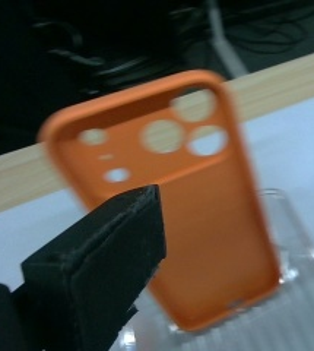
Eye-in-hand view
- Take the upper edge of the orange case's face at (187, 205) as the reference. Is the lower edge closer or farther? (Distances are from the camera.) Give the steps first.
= Normal (right, down, forward): (0.04, 0.49, -0.87)
Result: farther
